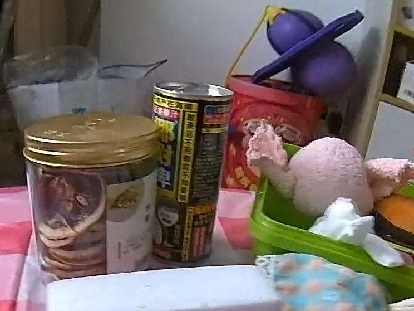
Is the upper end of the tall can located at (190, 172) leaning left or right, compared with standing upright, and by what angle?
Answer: Left by 2 deg
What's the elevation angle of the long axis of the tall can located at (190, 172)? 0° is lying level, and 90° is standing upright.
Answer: 88 deg
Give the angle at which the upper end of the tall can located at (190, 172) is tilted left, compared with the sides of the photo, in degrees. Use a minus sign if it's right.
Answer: -4
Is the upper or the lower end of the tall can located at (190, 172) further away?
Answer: The lower end
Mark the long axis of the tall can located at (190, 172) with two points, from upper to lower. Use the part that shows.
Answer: (196, 83) and (182, 263)
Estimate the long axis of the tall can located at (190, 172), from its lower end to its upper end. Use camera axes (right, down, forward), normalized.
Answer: (0.09, -0.95, -0.31)
